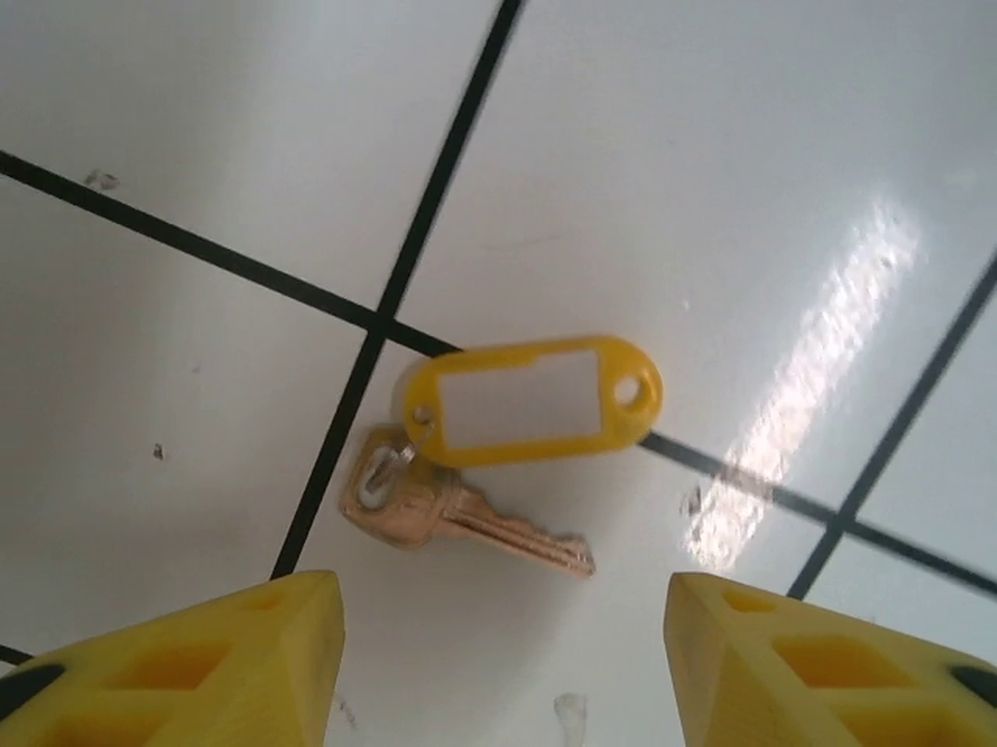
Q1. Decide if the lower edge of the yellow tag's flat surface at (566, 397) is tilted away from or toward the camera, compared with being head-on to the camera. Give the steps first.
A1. Normal (right, down, forward): x=0.00, y=0.21, z=-0.98
Result: away

